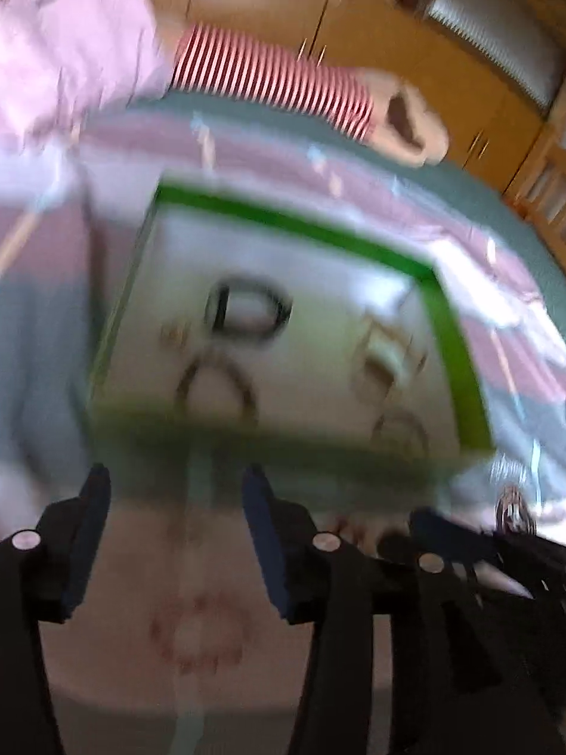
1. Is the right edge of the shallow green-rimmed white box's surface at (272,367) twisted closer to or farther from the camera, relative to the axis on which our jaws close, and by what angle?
7 degrees farther
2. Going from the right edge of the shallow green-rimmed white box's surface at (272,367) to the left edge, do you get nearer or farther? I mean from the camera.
Nearer
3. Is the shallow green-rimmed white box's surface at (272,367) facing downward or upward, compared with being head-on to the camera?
Up
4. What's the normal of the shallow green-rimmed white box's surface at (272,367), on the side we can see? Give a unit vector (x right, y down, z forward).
x=0.38, y=-0.50, z=-0.78
